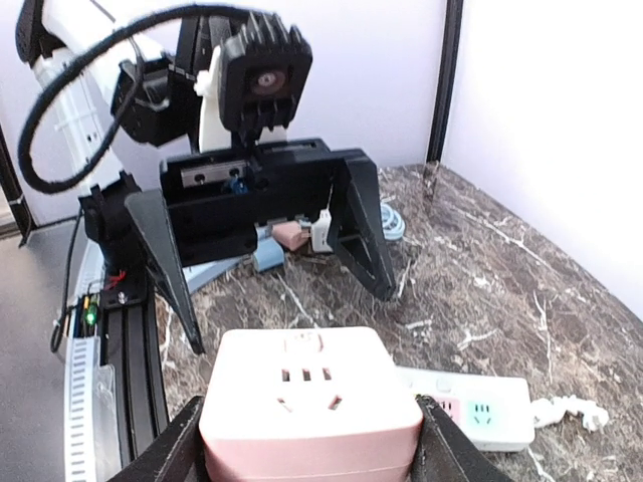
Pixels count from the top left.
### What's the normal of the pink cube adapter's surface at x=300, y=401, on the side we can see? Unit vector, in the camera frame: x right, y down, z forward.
[0.04, -0.98, -0.22]

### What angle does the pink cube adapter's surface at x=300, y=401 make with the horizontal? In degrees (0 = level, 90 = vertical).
24 deg.

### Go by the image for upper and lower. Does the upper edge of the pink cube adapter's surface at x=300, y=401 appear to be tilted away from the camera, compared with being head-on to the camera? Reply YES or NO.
YES

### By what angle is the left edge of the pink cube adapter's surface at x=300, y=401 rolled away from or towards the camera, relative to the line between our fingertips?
Towards the camera by 2 deg.

